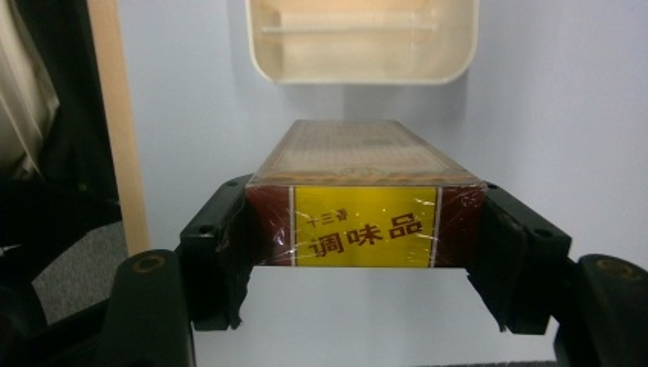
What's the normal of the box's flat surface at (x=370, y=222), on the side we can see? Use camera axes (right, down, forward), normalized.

(0.00, 0.30, -0.95)

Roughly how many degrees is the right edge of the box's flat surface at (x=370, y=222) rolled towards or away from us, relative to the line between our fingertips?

0 degrees

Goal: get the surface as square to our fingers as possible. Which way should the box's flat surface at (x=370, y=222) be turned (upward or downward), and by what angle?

0 degrees

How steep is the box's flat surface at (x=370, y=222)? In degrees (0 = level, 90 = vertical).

4 degrees

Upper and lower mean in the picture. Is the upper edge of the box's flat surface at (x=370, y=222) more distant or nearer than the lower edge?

Nearer

